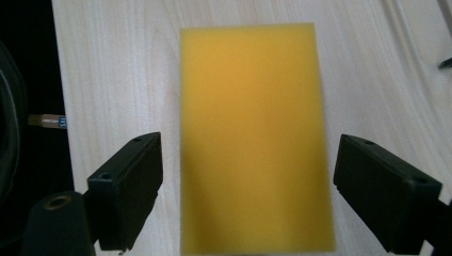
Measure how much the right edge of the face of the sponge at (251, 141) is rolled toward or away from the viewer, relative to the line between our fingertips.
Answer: Toward by 2 degrees.
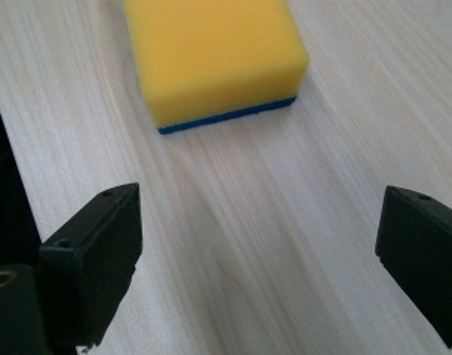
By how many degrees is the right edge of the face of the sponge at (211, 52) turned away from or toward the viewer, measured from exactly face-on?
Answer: Toward by 2 degrees.
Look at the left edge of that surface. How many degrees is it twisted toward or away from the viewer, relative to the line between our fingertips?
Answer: 0 degrees.
